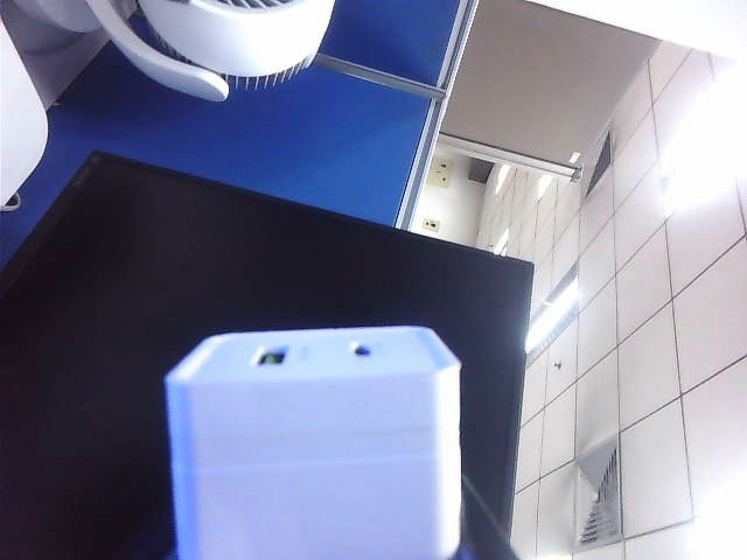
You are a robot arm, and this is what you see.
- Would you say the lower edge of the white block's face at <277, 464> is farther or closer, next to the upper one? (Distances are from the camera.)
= farther
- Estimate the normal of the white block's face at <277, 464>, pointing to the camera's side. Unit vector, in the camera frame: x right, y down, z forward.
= (0.13, 0.07, -0.99)
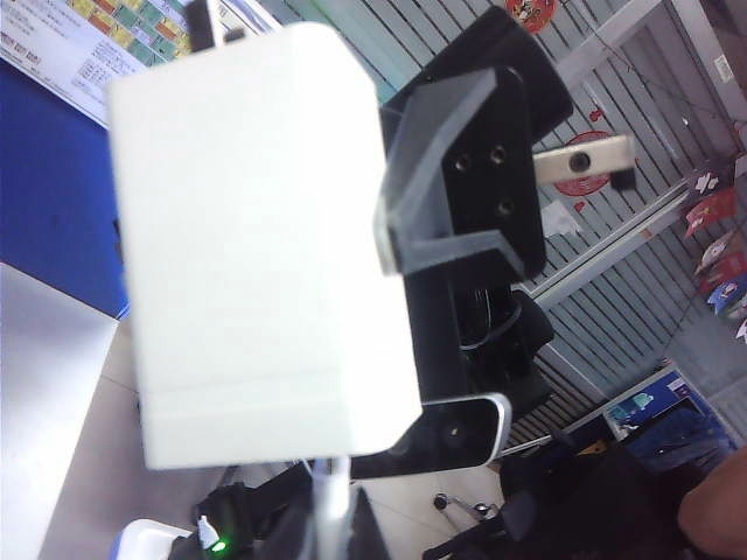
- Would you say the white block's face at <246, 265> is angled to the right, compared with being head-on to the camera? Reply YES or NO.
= NO
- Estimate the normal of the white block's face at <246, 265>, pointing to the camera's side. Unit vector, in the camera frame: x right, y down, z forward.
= (-0.28, -0.06, -0.96)
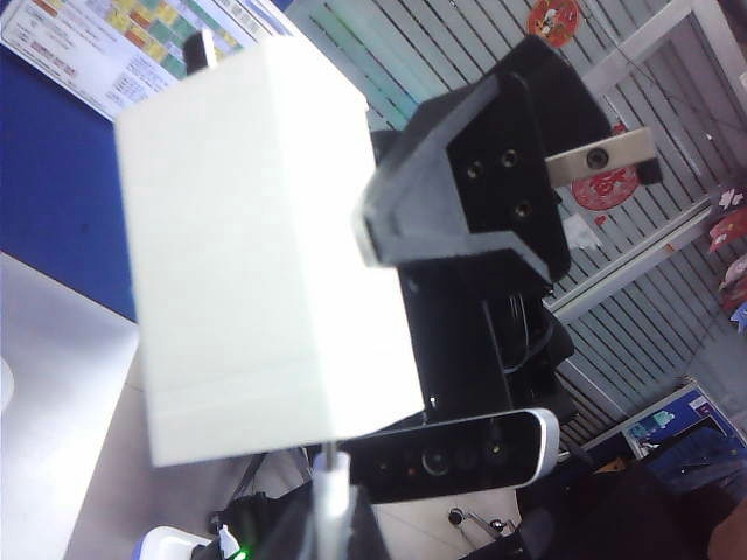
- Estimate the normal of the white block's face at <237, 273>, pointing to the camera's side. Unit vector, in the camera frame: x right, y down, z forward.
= (-0.37, -0.10, -0.92)
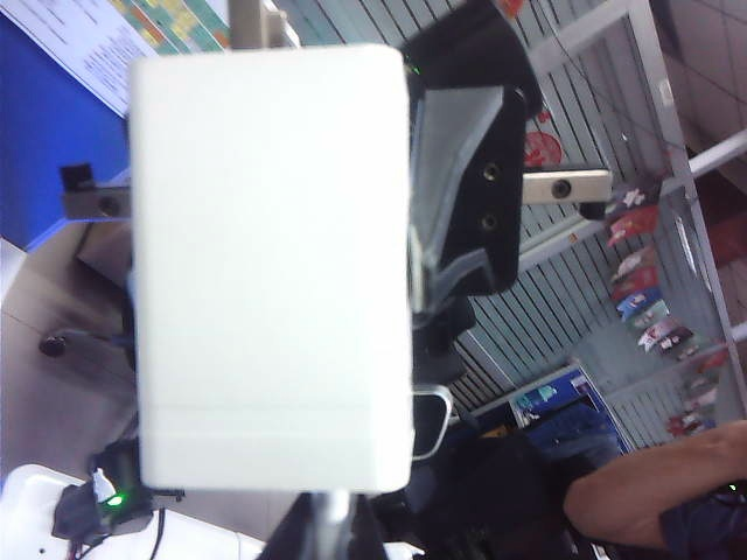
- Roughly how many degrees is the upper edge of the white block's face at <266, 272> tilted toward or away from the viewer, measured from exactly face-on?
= 5 degrees toward
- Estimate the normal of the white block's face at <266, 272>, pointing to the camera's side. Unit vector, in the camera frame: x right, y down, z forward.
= (-0.05, 0.10, -0.99)
